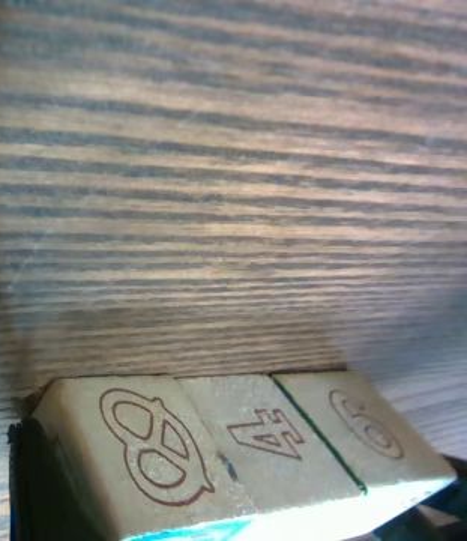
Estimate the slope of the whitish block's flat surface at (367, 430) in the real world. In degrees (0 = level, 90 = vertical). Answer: 89 degrees
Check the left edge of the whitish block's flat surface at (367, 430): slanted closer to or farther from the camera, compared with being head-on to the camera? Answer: closer
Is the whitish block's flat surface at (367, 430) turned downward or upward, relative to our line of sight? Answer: up
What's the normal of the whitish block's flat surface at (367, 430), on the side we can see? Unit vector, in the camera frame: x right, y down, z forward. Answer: [0.50, -0.75, -0.43]
